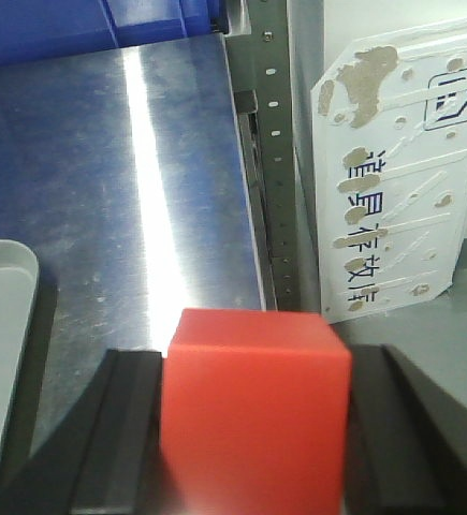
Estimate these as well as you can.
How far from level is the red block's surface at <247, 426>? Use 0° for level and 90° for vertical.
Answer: 48°.
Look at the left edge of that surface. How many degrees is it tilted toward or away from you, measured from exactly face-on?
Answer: 4° toward.
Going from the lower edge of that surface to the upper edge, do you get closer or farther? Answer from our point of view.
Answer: Closer.
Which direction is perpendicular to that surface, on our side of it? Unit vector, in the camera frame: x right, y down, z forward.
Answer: [0.04, 0.14, -0.99]
